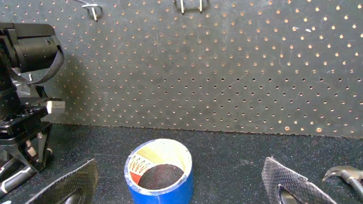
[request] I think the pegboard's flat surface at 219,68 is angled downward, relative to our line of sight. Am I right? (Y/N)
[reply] Y
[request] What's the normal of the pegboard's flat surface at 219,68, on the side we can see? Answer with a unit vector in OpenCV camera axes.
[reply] [-0.17, 0.34, -0.92]
